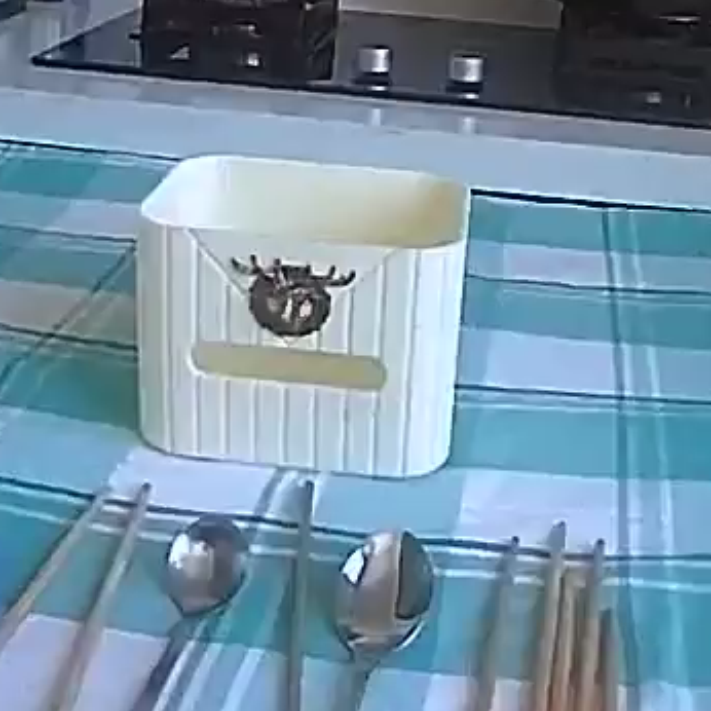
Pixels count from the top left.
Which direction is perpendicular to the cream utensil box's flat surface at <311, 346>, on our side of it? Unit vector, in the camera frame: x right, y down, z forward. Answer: [-0.11, 0.42, -0.90]
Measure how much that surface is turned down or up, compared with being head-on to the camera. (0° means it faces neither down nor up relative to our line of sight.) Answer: Down by 25°
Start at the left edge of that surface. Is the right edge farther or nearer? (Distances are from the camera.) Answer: Nearer
